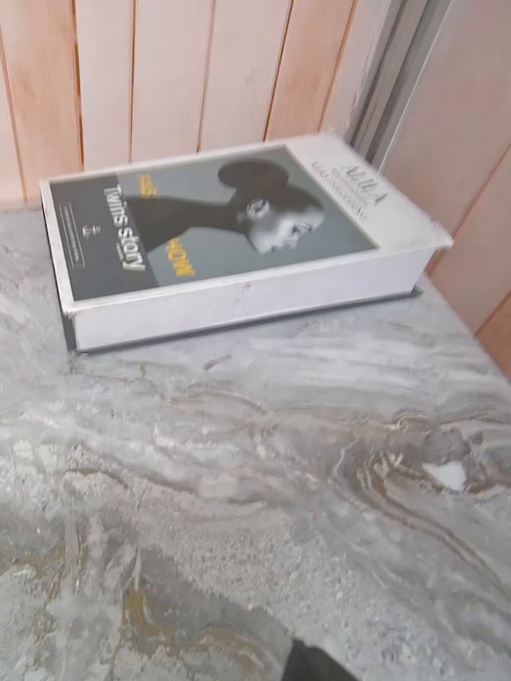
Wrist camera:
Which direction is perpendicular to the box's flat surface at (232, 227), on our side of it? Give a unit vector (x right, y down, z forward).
[0.18, -0.73, -0.66]
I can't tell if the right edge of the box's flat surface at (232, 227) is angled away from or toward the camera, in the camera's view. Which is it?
away
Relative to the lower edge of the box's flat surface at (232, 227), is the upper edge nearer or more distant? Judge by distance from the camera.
more distant
